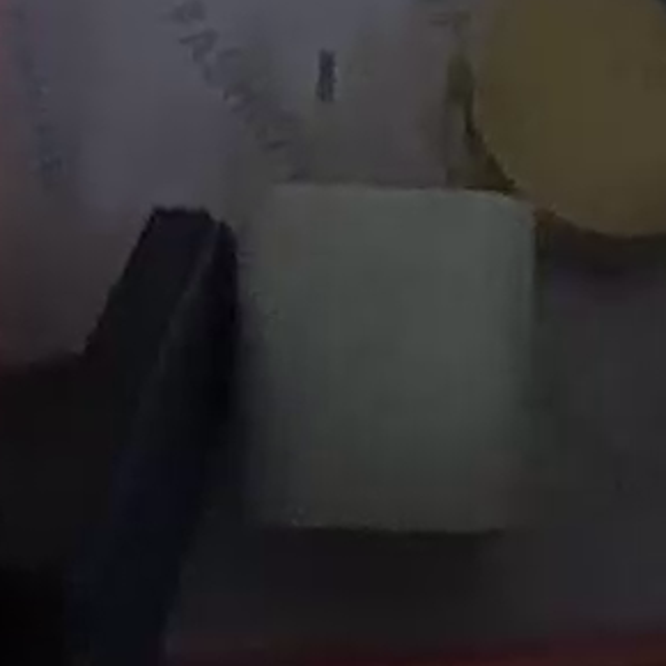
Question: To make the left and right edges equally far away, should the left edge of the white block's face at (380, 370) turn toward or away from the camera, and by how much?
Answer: Turn it toward the camera by 2 degrees

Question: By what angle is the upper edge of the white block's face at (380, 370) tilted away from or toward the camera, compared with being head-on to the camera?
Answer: Away by 4 degrees

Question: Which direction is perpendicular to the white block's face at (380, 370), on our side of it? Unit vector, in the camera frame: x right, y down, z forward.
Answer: [-0.07, -0.10, -0.99]

